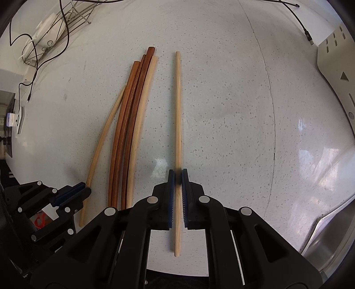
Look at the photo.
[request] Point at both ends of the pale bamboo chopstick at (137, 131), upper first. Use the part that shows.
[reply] (155, 55) and (128, 208)
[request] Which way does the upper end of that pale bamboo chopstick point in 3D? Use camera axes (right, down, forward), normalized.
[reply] (0.18, -0.98, -0.06)
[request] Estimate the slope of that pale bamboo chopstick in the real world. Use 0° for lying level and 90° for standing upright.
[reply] 0°
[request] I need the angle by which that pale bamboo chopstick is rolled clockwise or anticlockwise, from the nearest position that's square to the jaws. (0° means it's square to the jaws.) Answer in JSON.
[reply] {"direction": "clockwise", "degrees": 10}
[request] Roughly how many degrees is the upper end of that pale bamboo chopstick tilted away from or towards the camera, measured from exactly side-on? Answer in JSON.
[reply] {"direction": "towards", "degrees": 2}
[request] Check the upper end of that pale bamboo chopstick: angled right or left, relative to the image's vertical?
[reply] right
